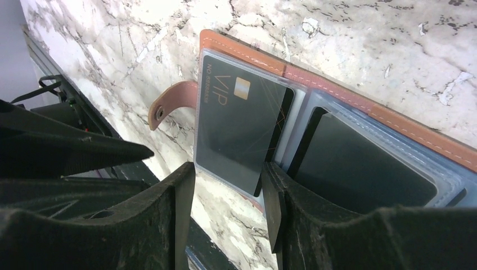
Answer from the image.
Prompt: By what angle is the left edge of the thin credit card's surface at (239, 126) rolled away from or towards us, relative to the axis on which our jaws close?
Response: away from us by 35°

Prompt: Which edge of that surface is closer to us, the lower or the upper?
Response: the upper edge

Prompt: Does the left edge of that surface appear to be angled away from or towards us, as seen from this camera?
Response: away from us

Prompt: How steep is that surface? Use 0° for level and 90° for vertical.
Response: 8°

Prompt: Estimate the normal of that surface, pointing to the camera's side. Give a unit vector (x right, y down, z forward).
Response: (-0.57, 0.40, -0.72)

